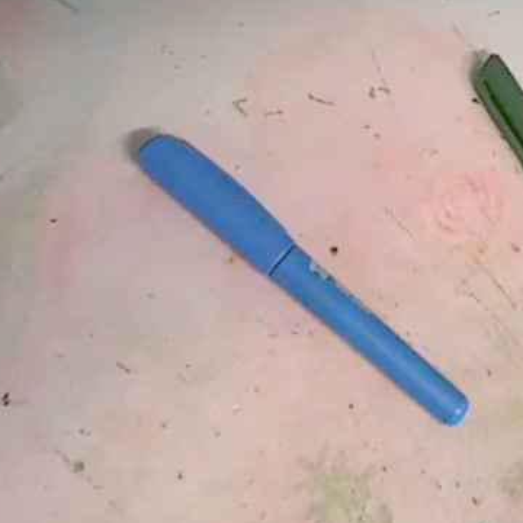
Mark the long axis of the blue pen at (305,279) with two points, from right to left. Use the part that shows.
(461,419) and (145,136)
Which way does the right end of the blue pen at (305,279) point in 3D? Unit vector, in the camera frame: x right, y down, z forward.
x=0.74, y=0.66, z=-0.09
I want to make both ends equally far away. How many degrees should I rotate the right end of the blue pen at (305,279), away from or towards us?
Turn it away from us by 3 deg.
